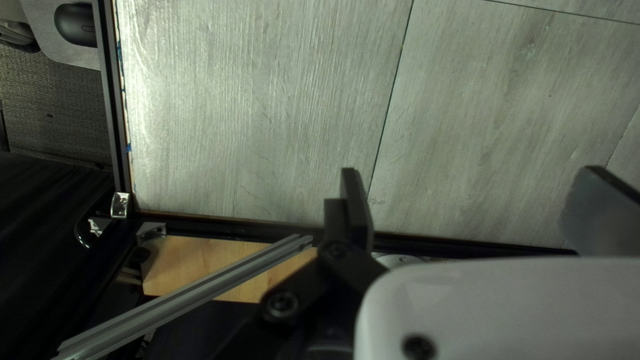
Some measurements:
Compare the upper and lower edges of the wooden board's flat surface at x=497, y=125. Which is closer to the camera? the upper edge
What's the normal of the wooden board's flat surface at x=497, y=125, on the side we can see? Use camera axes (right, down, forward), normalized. (0.04, 0.46, -0.89)
